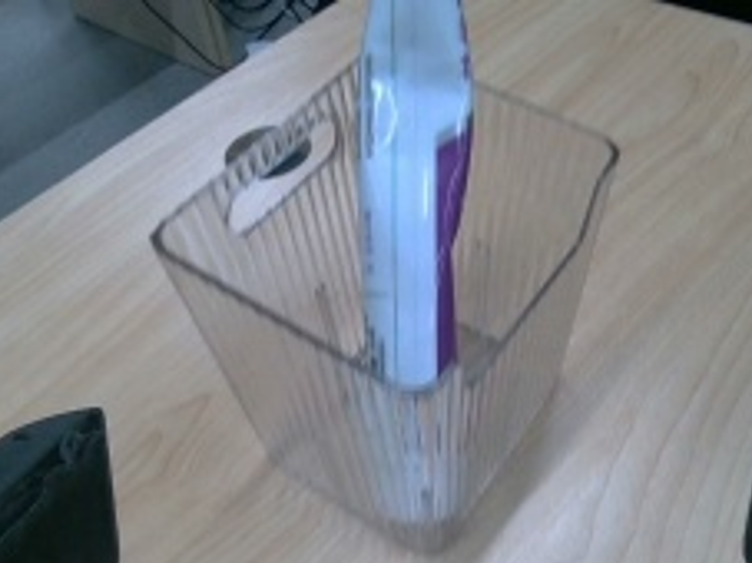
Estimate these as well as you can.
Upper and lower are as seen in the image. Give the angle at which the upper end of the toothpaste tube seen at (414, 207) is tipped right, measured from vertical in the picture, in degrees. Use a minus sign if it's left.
3
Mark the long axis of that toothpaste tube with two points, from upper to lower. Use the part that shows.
(423, 1) and (405, 389)
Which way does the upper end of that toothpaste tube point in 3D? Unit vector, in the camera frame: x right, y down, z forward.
[0.04, -1.00, 0.00]
